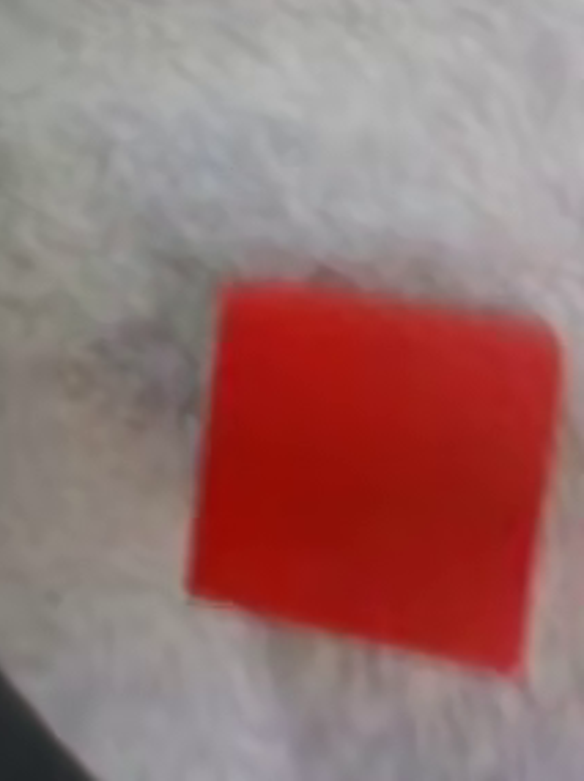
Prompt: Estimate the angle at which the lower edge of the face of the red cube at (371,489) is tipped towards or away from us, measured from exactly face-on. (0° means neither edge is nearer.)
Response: 8 degrees away from us.

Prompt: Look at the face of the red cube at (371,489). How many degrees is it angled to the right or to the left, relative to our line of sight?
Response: 0 degrees.

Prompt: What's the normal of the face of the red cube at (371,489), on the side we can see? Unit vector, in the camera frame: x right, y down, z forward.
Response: [-0.04, 0.08, -1.00]

